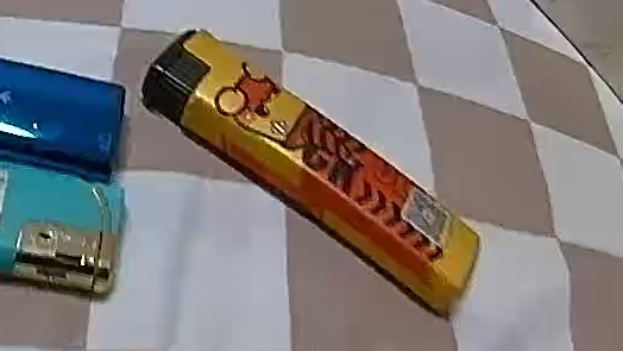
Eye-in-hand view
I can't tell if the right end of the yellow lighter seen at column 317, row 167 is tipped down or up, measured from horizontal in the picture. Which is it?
Down
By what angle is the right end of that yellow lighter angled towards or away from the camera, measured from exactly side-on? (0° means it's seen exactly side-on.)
Away by 2 degrees
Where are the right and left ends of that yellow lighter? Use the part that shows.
column 466, row 291 and column 159, row 53
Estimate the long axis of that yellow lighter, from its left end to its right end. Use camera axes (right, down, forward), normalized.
x=0.81, y=0.59, z=0.02
